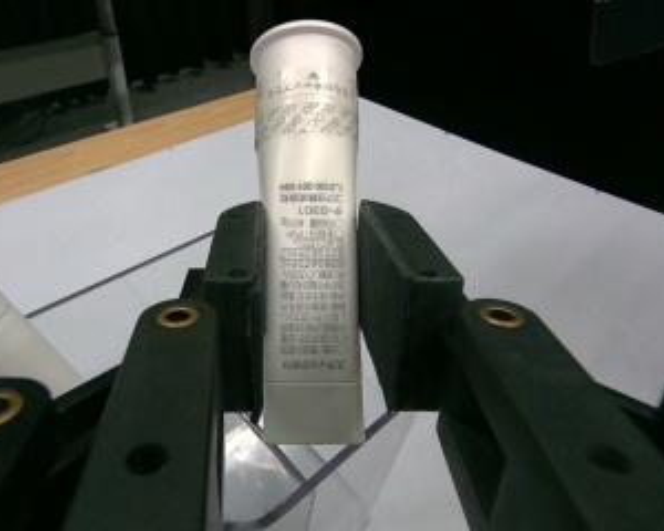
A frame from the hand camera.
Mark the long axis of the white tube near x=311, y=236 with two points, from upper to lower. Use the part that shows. x=304, y=20 and x=318, y=443
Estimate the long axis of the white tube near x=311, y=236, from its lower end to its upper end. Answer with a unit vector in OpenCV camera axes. [-0.04, -1.00, 0.08]
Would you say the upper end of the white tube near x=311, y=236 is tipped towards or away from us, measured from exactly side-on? away
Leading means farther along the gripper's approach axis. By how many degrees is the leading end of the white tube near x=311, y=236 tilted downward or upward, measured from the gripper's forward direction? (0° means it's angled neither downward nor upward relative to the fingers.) up by 66 deg
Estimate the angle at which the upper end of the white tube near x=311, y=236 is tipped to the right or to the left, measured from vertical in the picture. left by 2 deg
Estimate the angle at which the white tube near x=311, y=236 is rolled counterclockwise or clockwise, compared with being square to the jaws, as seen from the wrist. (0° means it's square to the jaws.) CCW by 2 deg
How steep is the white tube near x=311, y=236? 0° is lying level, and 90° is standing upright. 45 deg
